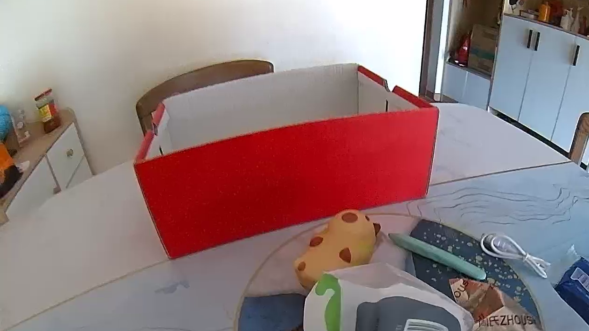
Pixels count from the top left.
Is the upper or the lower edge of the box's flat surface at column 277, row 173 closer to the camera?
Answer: The upper edge.
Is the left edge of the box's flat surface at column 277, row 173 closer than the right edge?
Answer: Yes.
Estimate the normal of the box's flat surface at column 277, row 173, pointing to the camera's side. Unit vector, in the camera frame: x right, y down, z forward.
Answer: x=0.23, y=0.48, z=-0.85
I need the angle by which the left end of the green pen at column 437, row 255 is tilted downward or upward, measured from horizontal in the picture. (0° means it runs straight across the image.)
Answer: 23 degrees upward.
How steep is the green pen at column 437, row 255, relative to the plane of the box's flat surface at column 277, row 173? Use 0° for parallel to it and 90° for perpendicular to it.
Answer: 55 degrees.
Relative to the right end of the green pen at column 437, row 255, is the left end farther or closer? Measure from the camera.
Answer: Farther.
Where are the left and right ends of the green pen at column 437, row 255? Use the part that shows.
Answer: column 388, row 234 and column 486, row 276
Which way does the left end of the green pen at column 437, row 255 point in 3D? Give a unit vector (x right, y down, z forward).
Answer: x=-0.73, y=-0.23, z=0.64
